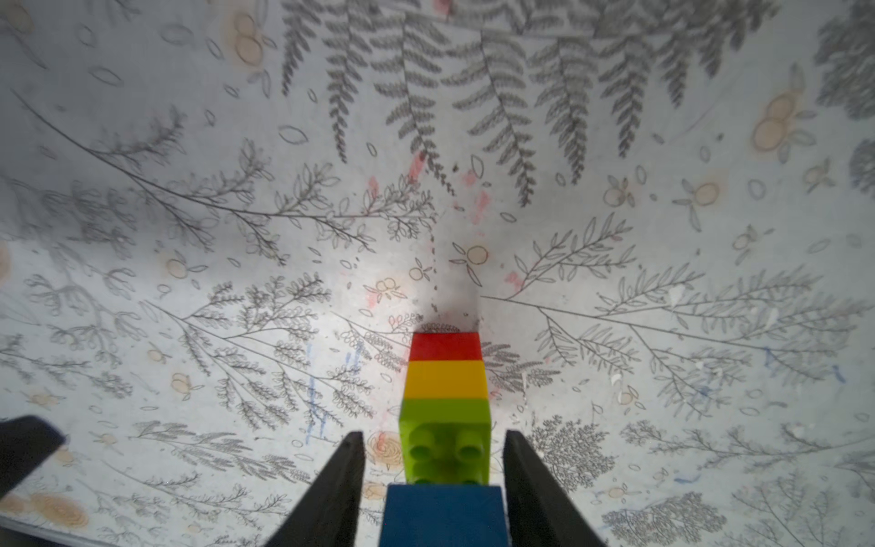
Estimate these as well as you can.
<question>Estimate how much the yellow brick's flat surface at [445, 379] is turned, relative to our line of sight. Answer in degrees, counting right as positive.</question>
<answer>0</answer>
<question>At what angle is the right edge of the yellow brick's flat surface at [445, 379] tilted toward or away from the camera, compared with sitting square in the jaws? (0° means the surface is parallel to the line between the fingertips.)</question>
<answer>2° toward the camera</answer>
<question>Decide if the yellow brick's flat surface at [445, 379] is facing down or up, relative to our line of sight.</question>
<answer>up</answer>
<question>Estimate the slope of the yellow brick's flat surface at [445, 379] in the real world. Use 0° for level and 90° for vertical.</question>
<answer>89°</answer>
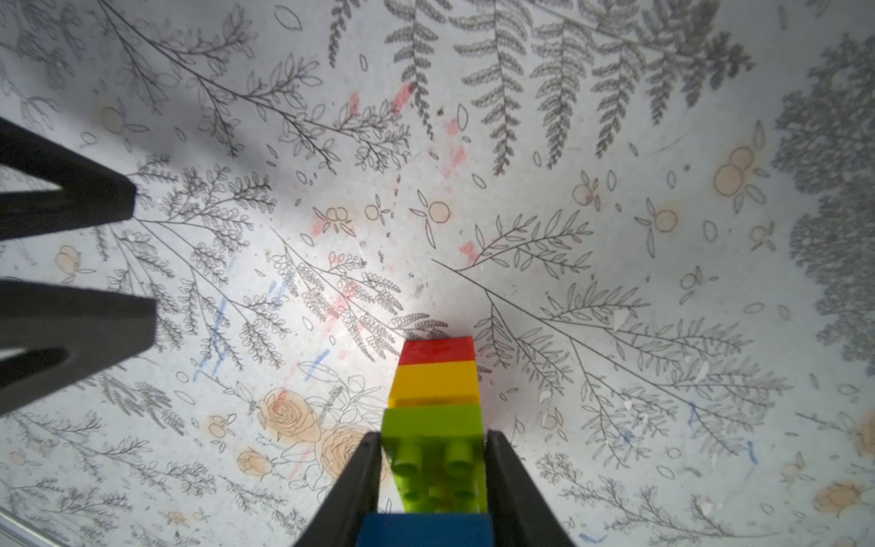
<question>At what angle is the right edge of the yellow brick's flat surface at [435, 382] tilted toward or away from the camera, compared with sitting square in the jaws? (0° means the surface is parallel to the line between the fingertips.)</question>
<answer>6° toward the camera</answer>
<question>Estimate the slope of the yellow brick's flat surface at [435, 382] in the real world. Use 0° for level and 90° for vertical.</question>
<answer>87°</answer>
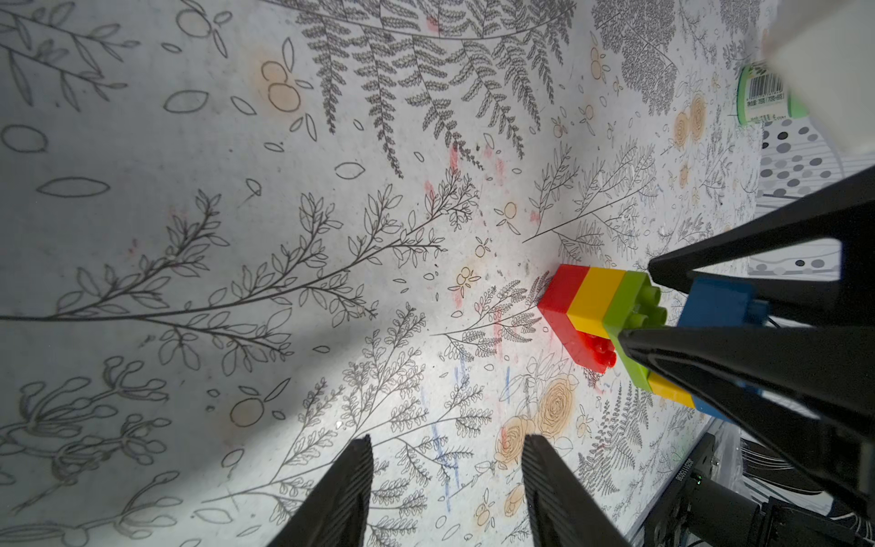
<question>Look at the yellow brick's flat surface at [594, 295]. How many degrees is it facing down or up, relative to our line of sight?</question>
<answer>34° up</answer>
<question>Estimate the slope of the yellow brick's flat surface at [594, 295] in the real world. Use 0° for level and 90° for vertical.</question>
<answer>87°</answer>
